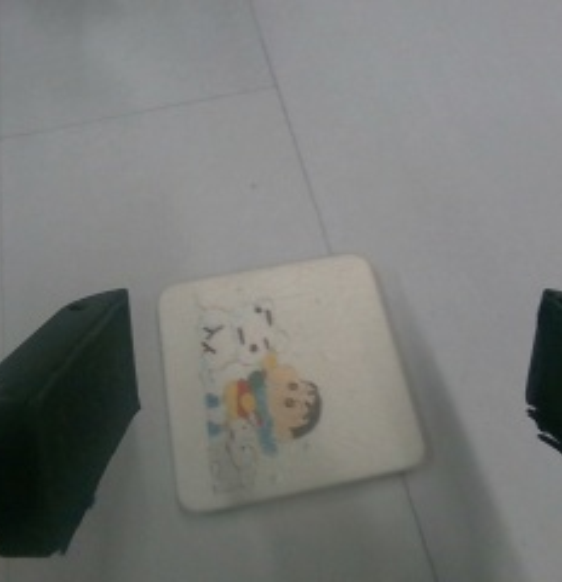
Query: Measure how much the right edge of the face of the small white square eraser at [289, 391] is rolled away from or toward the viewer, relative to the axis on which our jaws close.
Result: Toward by 1 degree.
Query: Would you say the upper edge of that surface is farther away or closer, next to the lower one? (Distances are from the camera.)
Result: Farther away.
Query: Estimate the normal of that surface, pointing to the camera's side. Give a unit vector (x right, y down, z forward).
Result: (-0.02, -0.41, -0.91)
